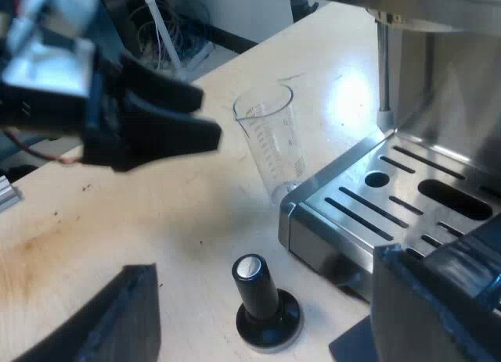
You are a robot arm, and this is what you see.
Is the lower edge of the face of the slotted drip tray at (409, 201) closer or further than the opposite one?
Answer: closer
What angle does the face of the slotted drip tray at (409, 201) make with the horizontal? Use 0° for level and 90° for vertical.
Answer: 1 deg
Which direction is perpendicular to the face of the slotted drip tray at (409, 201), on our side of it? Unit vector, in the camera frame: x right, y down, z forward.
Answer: [-0.23, -0.74, -0.63]
